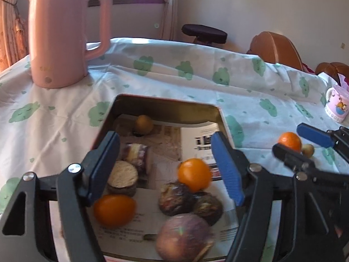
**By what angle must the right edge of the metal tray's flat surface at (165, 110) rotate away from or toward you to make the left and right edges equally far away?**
Turn it 3° away from me

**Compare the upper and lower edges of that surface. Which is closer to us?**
Upper

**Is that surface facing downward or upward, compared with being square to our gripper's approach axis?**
Down

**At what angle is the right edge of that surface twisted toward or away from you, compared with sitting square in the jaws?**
3° toward

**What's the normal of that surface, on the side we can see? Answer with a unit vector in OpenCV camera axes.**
(0.00, 0.73, -0.68)

